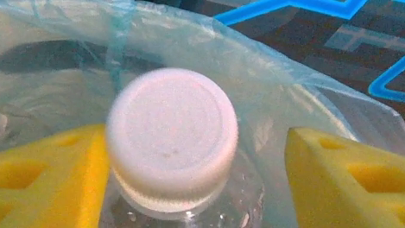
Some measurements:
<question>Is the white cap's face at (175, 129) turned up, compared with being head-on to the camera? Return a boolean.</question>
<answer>true</answer>
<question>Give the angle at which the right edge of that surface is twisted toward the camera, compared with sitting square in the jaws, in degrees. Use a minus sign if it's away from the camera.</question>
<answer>-6</answer>
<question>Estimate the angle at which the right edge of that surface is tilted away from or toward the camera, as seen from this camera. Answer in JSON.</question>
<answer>{"direction": "away", "degrees": 2}</answer>
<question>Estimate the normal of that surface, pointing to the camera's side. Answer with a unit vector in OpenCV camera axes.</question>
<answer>x=0.11, y=-0.38, z=-0.92</answer>
